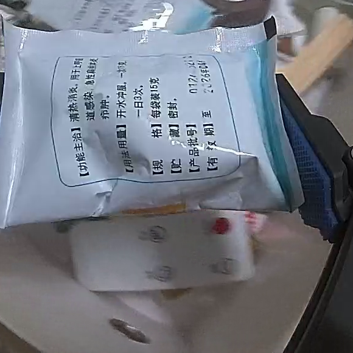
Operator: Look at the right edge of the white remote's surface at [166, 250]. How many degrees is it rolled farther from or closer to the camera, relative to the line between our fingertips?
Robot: closer by 12 deg
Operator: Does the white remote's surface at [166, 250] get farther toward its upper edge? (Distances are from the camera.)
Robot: no
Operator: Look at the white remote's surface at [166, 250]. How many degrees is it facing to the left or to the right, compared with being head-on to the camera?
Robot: left by 9 deg
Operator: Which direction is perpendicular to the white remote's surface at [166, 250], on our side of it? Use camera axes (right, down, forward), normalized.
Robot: x=-0.12, y=0.10, z=-0.99
